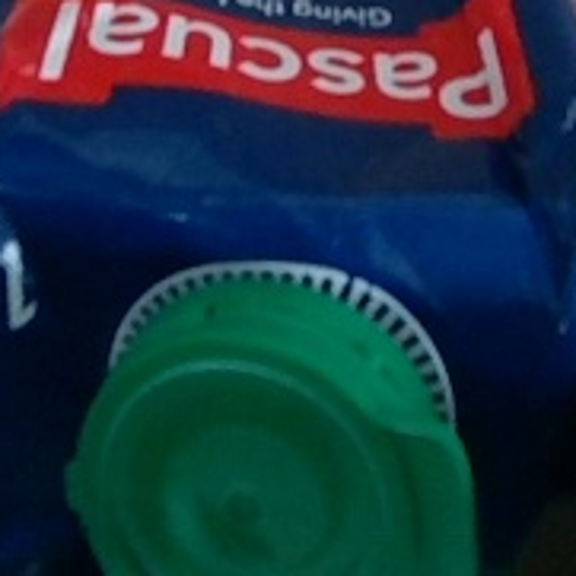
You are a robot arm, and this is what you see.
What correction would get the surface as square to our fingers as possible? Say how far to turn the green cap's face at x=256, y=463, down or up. Turn it up by 9 degrees.
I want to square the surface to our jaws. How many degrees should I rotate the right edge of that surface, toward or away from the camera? Turn it away from the camera by 3 degrees.
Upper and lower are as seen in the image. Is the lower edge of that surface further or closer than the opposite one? Further.
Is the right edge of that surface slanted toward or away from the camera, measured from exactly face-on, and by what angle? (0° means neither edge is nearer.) Toward by 9 degrees.
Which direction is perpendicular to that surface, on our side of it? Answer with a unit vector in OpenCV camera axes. (-0.10, 0.59, -0.80)
